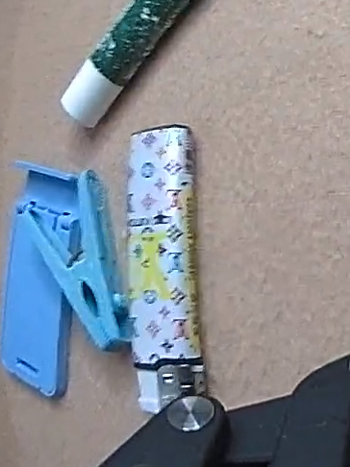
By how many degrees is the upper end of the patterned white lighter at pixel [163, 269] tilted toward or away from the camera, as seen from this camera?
2° away

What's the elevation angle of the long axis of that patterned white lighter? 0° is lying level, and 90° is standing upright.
1°

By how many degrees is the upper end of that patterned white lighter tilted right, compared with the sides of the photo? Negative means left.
-1

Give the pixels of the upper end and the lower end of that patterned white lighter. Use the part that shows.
[168, 124] and [171, 413]

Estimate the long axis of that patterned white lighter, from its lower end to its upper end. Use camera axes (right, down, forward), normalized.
(0.04, -0.99, 0.09)

